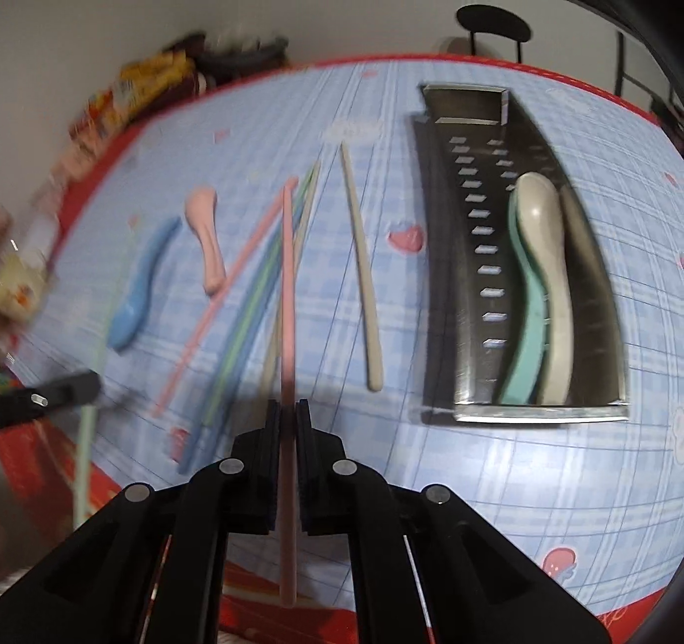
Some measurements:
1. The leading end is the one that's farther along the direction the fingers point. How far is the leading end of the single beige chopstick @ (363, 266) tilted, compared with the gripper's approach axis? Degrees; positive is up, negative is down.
51
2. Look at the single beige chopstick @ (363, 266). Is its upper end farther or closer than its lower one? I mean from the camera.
farther
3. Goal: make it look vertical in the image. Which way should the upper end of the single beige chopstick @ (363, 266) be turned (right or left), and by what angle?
turn it 8 degrees right
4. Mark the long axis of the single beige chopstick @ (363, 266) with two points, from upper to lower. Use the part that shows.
(341, 142) and (375, 392)
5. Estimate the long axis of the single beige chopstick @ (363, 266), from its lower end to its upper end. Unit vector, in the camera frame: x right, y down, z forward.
(-0.05, -0.90, 0.44)
